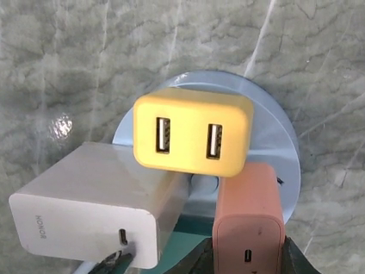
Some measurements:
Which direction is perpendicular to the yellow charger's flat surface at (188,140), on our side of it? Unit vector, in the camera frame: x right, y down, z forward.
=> [-0.22, 0.19, -0.96]
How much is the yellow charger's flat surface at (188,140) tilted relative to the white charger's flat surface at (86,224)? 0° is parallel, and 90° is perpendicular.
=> 7°.
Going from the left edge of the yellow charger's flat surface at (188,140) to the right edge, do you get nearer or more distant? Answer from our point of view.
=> Nearer.
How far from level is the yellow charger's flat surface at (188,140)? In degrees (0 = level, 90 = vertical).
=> 9°.
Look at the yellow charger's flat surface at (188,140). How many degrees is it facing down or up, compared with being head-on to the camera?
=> Down by 12°.
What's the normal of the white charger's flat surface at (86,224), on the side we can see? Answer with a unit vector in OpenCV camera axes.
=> [-0.26, 0.30, -0.92]
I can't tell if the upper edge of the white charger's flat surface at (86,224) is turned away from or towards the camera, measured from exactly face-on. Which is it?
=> Towards.
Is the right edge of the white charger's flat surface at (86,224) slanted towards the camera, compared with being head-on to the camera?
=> Yes.
